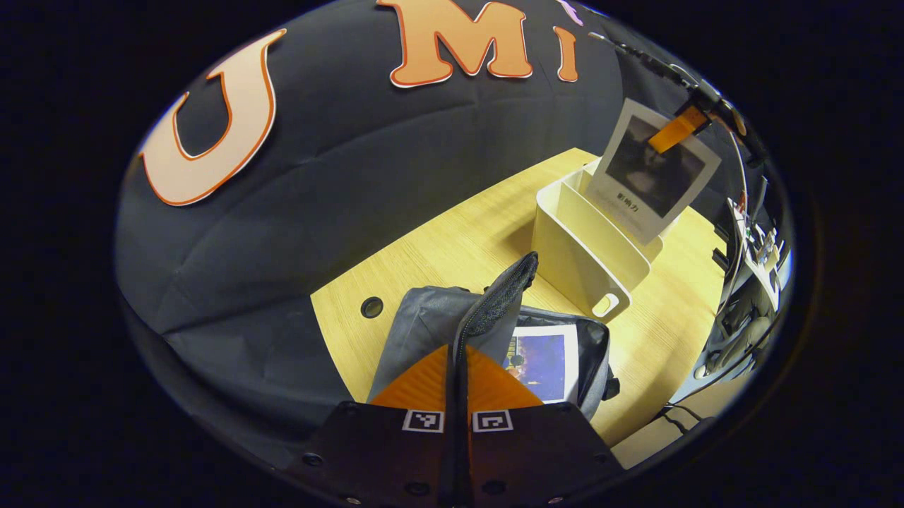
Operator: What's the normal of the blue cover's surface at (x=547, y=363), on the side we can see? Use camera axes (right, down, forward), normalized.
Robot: x=-0.13, y=-0.56, z=-0.82
